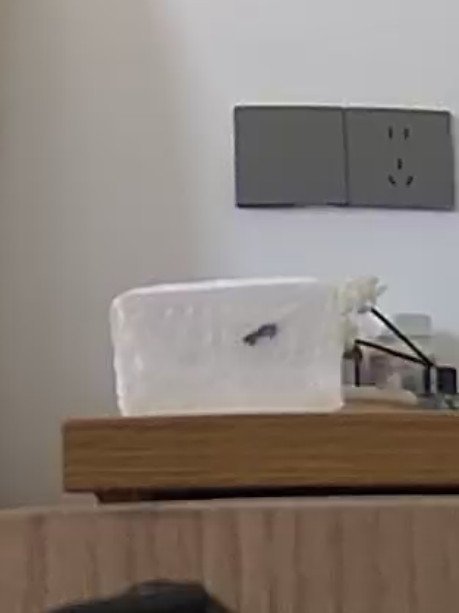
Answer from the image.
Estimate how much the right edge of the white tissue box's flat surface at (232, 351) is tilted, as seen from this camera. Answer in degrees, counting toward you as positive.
1
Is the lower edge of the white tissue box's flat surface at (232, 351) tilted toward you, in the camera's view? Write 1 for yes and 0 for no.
1
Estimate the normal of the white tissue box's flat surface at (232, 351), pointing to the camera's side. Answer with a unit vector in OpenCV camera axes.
[-0.02, -0.25, -0.97]
